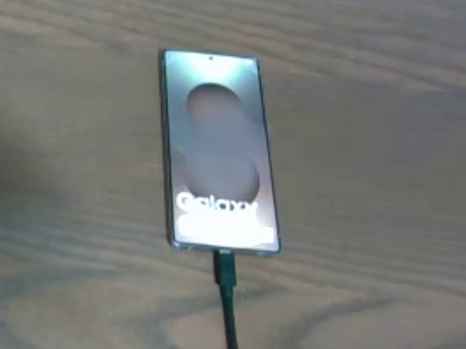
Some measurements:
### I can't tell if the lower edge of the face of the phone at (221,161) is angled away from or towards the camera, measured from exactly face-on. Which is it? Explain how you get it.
Normal (right, down, forward): x=0.46, y=-0.43, z=-0.78
Result: towards

